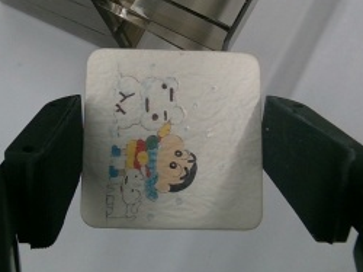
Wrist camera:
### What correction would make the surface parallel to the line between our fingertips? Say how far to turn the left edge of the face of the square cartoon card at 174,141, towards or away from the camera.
0 degrees.

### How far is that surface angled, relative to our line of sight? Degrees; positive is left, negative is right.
-4

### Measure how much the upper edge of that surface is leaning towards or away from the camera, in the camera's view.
1 degree away.

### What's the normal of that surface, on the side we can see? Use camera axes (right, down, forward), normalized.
(0.09, -0.03, -1.00)

